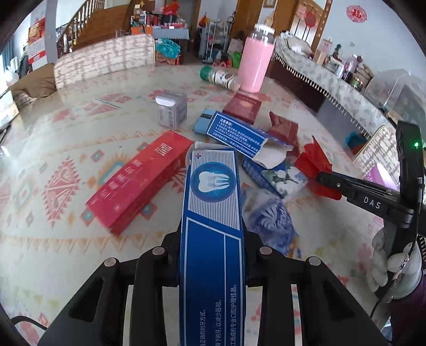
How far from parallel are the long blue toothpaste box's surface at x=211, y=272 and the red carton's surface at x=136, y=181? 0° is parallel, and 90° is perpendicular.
7°
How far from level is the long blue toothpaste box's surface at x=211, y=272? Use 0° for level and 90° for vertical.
6°
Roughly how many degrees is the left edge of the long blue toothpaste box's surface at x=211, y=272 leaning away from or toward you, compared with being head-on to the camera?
2° toward
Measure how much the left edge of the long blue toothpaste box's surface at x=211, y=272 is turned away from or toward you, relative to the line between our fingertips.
1° toward
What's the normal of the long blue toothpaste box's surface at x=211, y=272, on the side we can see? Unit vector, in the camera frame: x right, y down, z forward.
[0.04, -0.62, -0.79]
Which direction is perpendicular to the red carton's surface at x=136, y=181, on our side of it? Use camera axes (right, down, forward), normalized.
[0.17, -0.60, -0.78]
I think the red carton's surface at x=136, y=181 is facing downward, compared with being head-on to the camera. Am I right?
no
